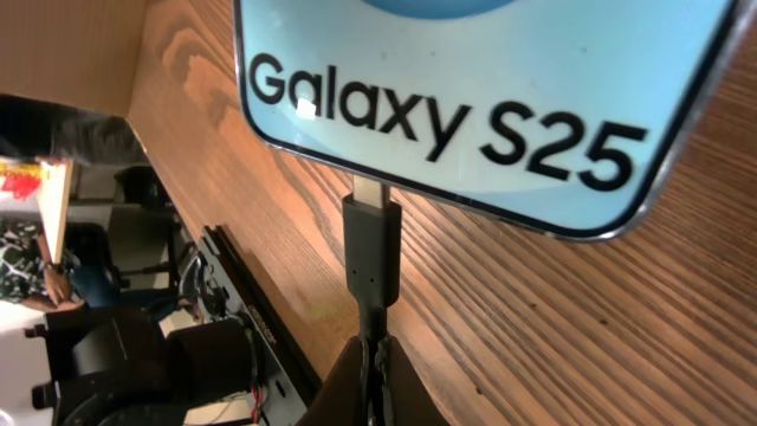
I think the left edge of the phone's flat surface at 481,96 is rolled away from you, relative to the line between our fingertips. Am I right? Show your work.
Normal (right, down, forward): [-0.46, 0.34, -0.82]
Line between the fingertips: [1.00, 0.01, 0.00]
Result: yes
